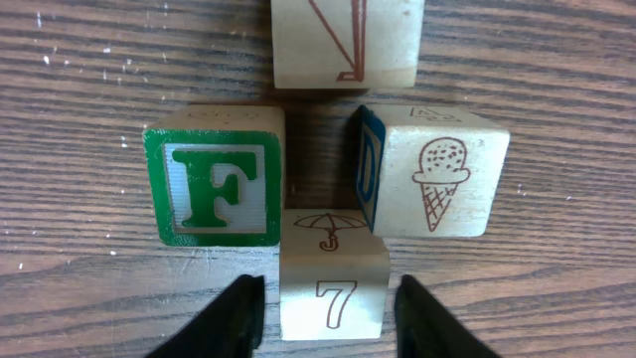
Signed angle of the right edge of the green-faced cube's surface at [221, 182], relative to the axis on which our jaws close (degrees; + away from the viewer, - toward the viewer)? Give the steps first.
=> Normal (right, down, forward): x=0.06, y=0.37, z=-0.93
Line between the fingertips: x=1.00, y=0.01, z=0.00
Result: 4
